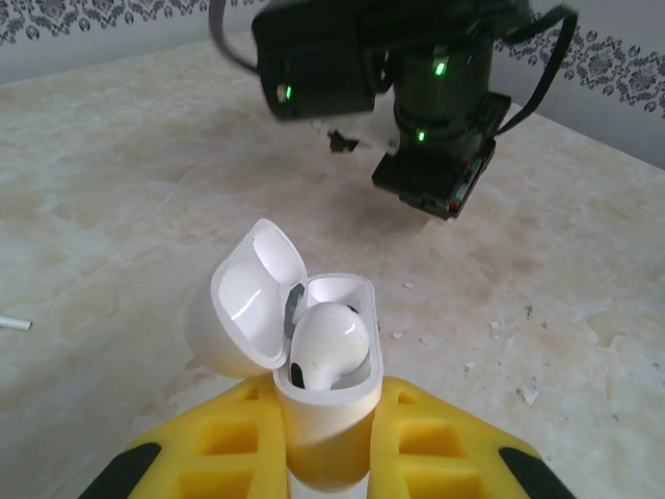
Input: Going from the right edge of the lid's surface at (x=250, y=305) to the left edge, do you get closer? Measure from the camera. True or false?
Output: true
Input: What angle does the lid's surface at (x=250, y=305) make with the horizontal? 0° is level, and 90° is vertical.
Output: 40 degrees
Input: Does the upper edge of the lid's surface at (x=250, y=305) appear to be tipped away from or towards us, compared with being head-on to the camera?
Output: away
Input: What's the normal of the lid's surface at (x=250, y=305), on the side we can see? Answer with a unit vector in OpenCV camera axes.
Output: x=0.74, y=-0.51, z=-0.43
